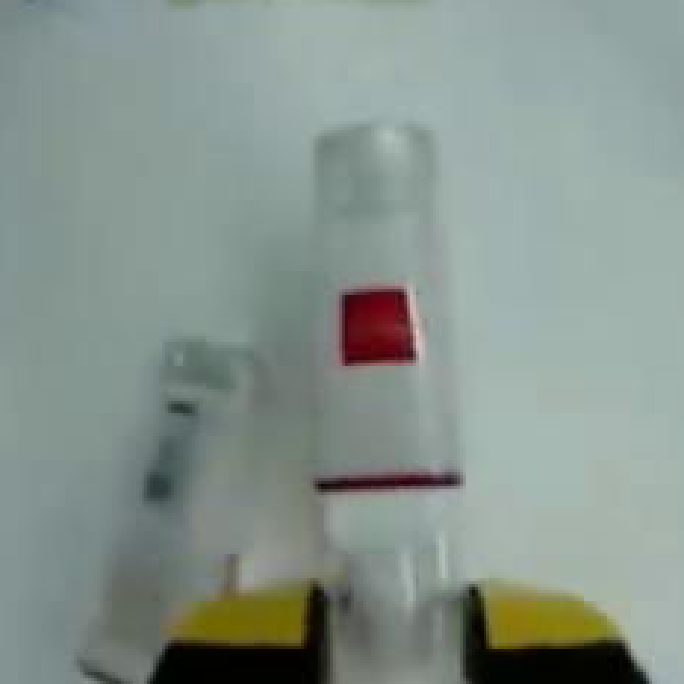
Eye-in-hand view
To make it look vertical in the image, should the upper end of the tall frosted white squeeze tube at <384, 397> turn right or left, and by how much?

Turn it 3° right.

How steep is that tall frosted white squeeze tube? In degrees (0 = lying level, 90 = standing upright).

3°.

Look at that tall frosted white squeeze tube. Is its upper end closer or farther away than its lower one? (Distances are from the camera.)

Farther away.

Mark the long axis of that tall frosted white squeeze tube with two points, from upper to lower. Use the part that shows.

<370, 124> and <400, 667>

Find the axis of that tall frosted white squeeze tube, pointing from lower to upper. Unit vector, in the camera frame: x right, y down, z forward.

(-0.03, -0.95, 0.32)

